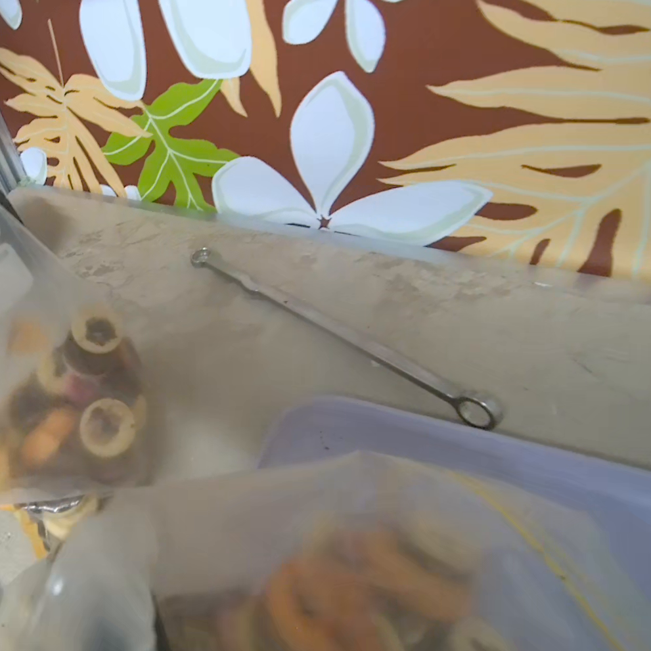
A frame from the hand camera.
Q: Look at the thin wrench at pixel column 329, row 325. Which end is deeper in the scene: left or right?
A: left
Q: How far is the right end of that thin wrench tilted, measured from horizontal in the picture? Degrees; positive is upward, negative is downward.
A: -29
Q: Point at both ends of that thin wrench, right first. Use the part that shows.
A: column 501, row 419 and column 193, row 252
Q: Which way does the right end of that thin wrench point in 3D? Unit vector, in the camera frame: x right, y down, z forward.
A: x=0.77, y=0.44, z=-0.46
